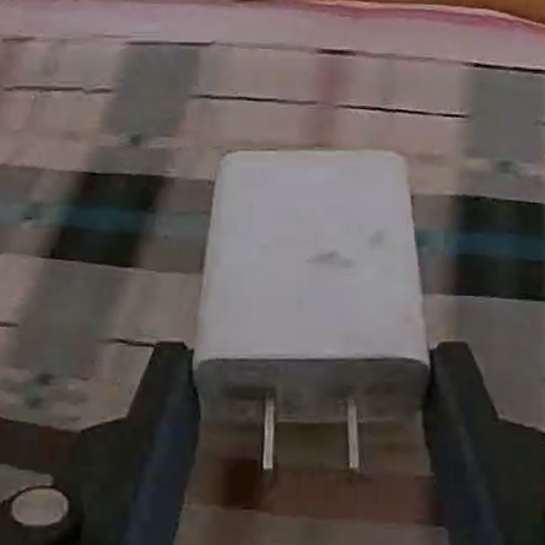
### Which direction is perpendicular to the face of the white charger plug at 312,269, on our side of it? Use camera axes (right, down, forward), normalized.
x=-0.04, y=-0.70, z=-0.71

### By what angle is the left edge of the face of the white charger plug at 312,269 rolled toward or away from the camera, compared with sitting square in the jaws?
Away from the camera by 1 degree

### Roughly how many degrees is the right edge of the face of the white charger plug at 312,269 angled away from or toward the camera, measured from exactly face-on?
Toward the camera by 1 degree

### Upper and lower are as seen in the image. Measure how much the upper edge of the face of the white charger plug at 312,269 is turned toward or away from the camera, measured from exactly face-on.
Away from the camera by 45 degrees

